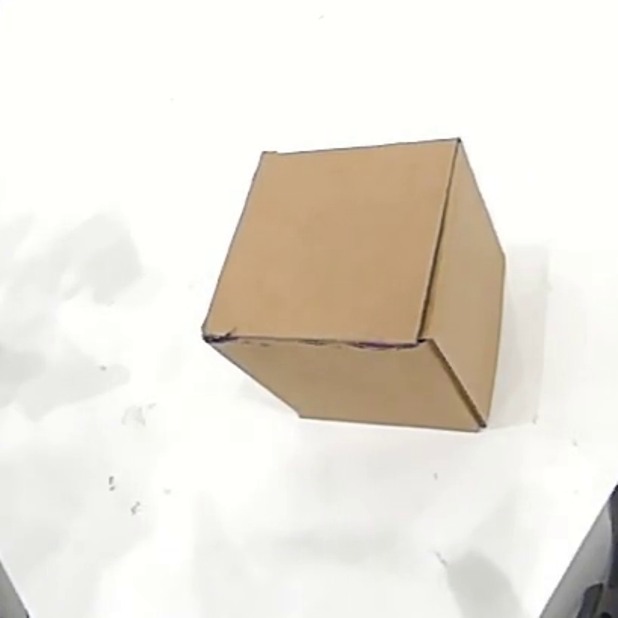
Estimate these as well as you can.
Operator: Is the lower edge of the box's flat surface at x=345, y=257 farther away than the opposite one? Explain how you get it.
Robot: Normal (right, down, forward): (-0.42, -0.41, -0.81)
Result: no
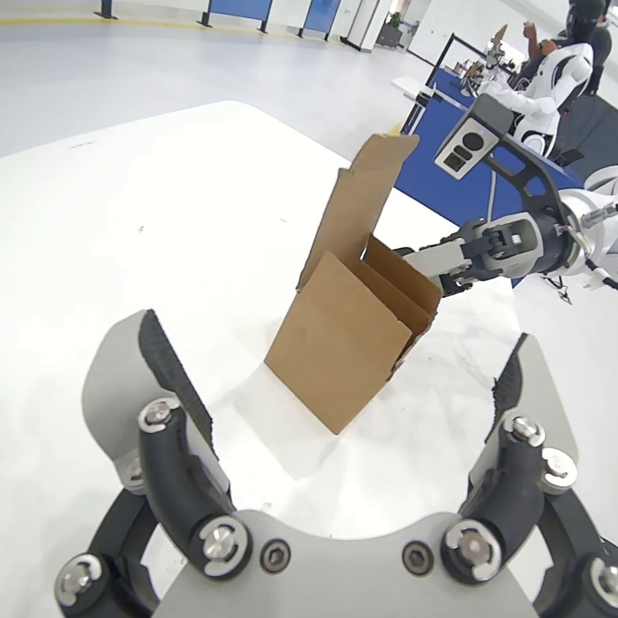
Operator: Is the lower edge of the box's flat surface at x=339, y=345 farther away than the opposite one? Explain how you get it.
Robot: Normal (right, down, forward): (-0.56, 0.26, -0.79)
Result: yes
